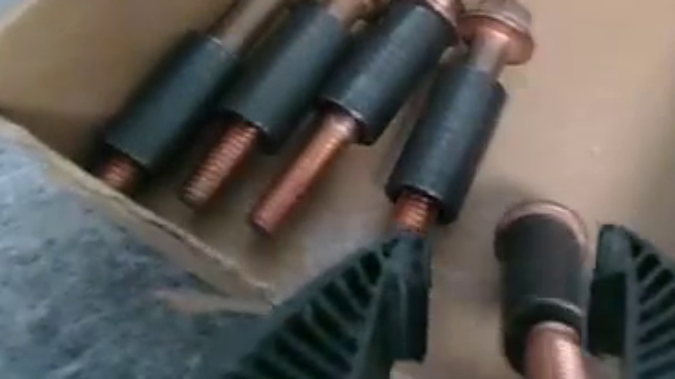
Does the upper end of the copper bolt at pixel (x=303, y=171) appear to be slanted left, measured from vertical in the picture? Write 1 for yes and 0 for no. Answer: 0
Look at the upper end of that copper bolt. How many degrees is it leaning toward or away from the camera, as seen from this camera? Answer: away by 10 degrees
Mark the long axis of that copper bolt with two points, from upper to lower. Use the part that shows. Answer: (x=349, y=115) and (x=256, y=230)
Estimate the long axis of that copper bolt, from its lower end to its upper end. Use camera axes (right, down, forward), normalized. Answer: x=0.60, y=-0.78, z=0.18
